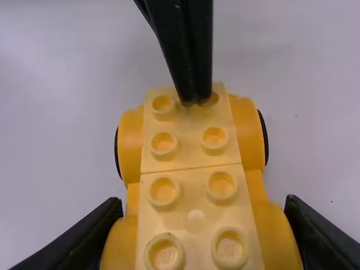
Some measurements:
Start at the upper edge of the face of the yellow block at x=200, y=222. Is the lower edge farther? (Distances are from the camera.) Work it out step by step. Normal (right, down, forward): [-0.13, -0.57, -0.81]
Result: no
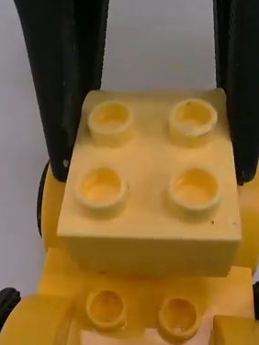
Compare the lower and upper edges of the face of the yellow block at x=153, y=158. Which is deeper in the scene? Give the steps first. Normal (right, down, forward): [-0.06, -0.46, -0.88]
Result: upper
